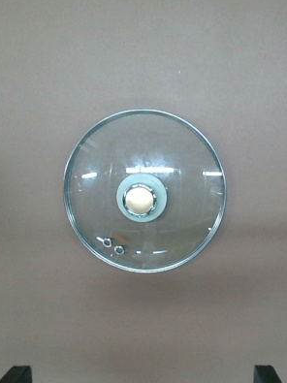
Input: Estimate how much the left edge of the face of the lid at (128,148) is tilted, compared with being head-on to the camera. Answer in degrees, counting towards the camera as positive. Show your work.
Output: Normal (right, down, forward): [-0.10, 0.12, -0.99]
Result: -8
